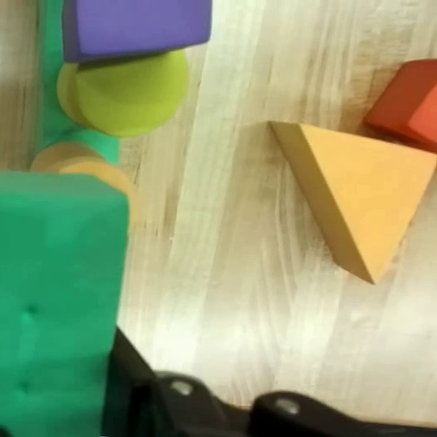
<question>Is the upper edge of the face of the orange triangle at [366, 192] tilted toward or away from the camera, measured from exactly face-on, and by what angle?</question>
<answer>toward by 13 degrees</answer>
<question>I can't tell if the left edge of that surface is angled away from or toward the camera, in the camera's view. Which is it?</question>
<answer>toward</answer>
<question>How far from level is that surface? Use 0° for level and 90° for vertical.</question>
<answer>1 degree</answer>
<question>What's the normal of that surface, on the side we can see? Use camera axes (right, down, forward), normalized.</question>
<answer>(0.31, 0.23, -0.92)</answer>
